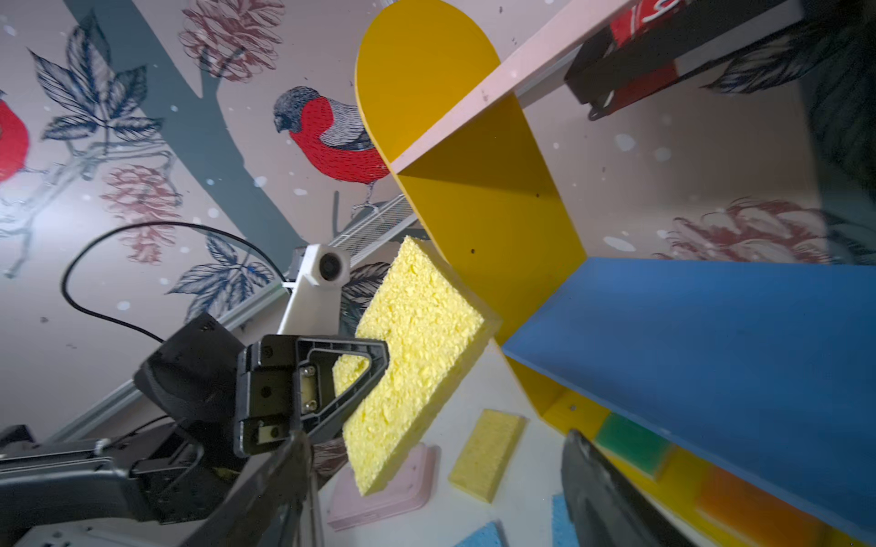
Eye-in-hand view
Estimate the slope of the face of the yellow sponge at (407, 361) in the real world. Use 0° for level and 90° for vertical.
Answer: 43°
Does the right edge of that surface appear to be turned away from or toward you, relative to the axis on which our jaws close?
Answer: toward
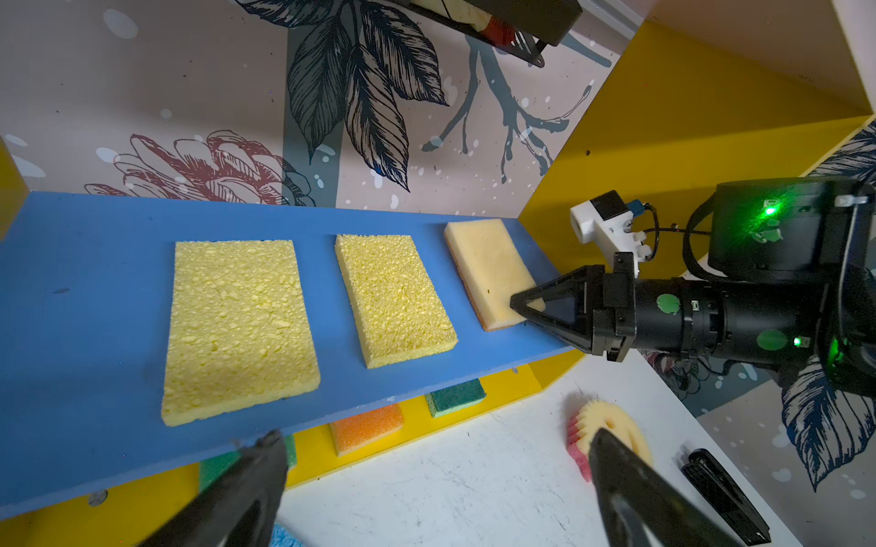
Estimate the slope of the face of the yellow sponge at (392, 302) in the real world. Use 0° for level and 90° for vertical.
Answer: 1°
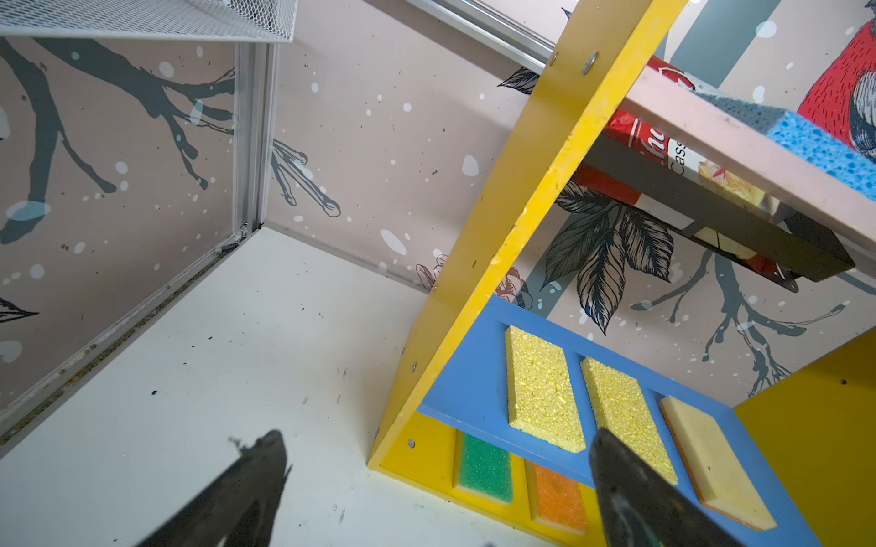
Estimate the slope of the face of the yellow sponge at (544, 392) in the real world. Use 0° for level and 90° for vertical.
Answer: 0°
